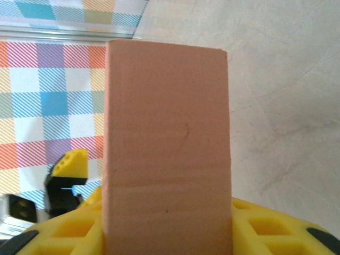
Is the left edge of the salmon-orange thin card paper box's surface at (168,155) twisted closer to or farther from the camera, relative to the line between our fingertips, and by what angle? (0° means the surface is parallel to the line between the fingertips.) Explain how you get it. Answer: Normal (right, down, forward): (0.18, -0.07, -0.98)
Line between the fingertips: (1.00, -0.01, 0.00)
Result: Closer by 11 deg
